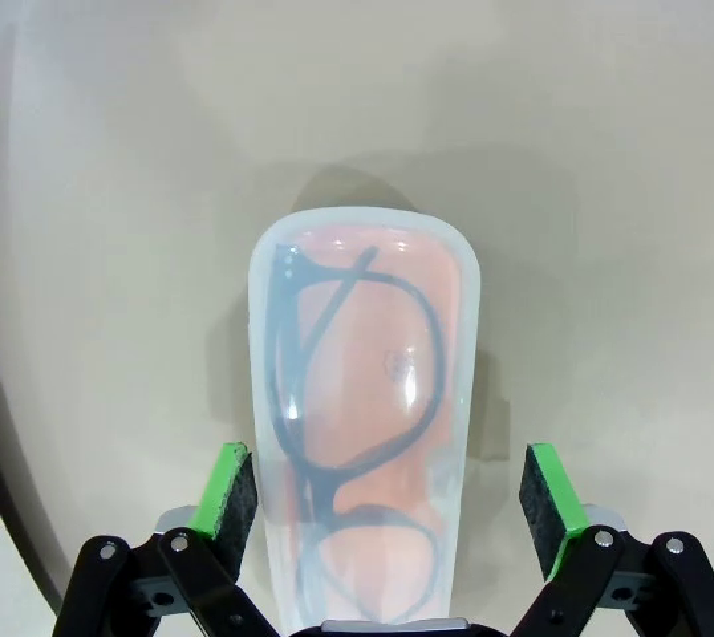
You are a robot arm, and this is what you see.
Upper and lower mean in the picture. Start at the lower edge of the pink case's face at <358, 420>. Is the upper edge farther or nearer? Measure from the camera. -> Nearer.
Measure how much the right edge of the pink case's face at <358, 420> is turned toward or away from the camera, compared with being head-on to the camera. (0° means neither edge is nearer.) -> 2° toward.
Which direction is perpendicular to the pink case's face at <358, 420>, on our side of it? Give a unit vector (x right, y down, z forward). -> [-0.03, 0.13, -0.99]
